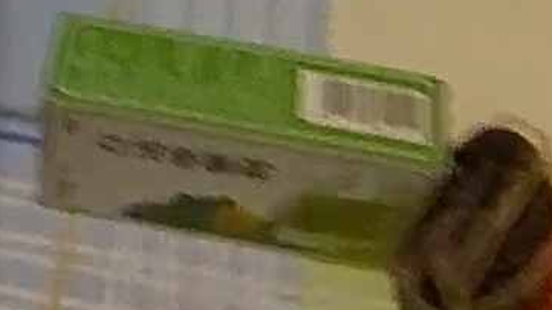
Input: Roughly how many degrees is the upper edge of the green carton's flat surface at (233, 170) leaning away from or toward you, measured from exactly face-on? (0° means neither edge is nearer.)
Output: toward me by 54 degrees
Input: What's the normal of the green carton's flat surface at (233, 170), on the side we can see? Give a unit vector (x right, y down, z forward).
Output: [-0.05, 0.80, -0.60]
